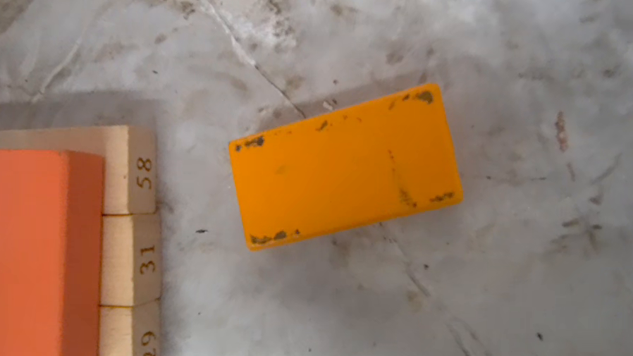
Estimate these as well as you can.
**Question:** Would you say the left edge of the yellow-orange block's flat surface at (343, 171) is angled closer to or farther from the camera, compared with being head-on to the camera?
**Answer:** Farther from the camera.

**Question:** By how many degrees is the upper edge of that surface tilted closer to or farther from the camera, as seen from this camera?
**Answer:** 4° farther from the camera.

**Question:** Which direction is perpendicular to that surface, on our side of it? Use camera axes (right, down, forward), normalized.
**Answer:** x=-0.26, y=-0.06, z=-0.96

